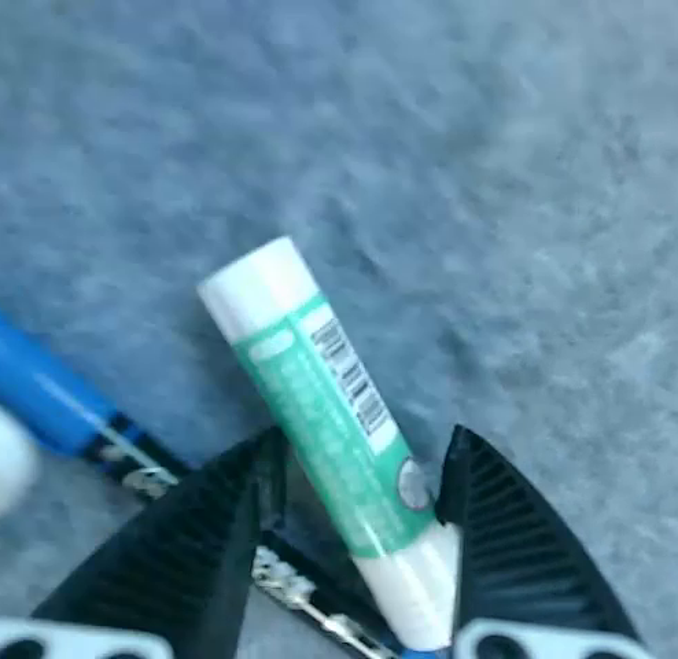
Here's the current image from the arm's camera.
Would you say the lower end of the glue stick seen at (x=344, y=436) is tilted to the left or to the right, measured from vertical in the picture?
Right

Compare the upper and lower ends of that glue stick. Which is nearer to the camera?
Upper

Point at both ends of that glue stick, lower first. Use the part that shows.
(x=450, y=643) and (x=249, y=253)

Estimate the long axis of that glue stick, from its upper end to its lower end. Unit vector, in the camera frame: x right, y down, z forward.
(0.45, 0.89, 0.08)

